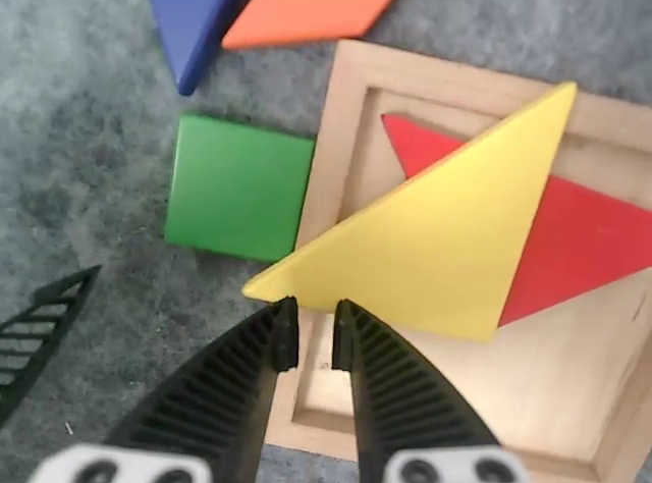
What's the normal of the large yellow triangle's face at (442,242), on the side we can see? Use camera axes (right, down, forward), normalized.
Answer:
(-0.05, 0.34, -0.94)
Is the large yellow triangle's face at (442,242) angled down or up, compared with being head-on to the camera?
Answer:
Down
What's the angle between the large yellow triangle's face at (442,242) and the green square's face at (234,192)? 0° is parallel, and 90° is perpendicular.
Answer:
4 degrees
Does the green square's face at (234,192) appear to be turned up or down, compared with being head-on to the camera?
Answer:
Down
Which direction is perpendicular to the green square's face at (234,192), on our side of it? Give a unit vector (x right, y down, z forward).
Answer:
(-0.02, 0.28, -0.96)
